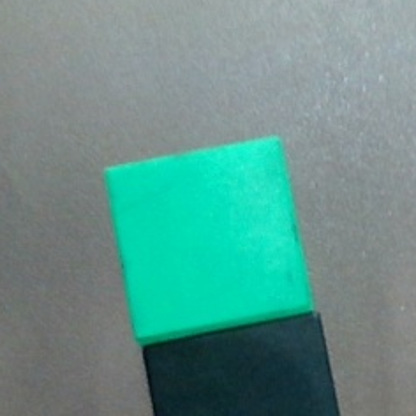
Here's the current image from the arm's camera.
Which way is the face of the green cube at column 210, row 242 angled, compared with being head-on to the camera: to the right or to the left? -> left
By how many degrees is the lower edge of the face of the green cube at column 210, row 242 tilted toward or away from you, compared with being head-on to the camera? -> toward by 17 degrees
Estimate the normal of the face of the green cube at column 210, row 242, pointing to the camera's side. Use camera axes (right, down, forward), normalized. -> [-0.16, -0.33, -0.93]
